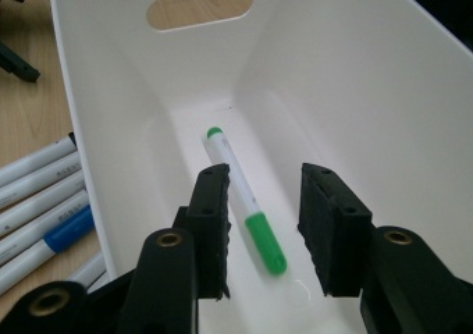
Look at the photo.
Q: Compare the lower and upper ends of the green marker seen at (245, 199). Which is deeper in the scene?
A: upper
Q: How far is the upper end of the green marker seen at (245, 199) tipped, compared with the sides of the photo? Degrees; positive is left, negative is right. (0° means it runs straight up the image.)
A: 25
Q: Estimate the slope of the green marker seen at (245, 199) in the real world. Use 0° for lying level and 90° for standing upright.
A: 4 degrees
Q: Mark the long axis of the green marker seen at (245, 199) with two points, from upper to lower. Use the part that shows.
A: (211, 128) and (280, 274)
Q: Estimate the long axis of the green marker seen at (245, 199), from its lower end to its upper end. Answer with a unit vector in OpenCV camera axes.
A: [-0.38, -0.79, 0.47]
